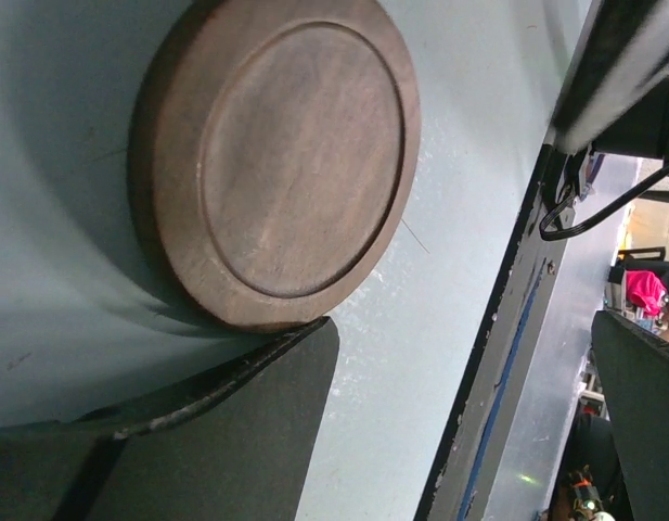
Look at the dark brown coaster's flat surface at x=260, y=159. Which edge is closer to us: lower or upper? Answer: the upper edge
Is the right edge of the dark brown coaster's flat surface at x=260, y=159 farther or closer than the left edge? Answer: farther
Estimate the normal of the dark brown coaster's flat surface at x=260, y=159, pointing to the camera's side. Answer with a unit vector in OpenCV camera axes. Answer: (0.71, 0.25, -0.66)
